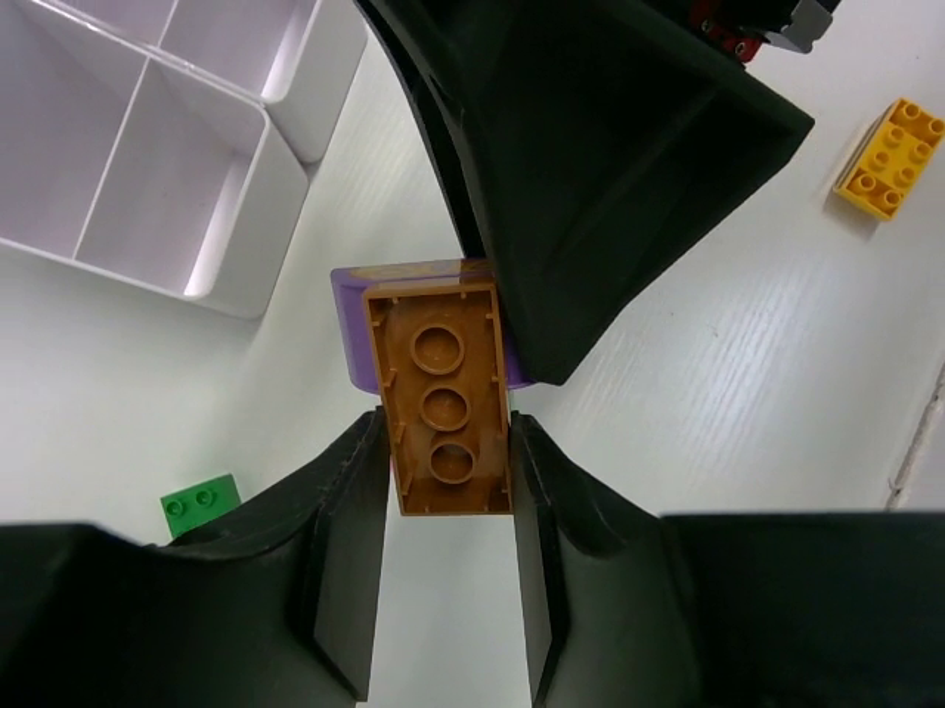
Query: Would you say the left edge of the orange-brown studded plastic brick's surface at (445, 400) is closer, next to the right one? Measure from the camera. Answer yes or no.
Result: no
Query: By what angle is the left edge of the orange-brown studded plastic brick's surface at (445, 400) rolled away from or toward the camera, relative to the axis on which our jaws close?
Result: 6 degrees away from the camera
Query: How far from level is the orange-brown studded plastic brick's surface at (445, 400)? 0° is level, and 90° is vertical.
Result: 28 degrees
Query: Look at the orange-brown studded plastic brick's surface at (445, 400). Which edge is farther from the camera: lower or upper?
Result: the lower edge
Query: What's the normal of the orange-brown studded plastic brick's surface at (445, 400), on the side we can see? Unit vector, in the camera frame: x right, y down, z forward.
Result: [-0.10, 0.38, -0.92]
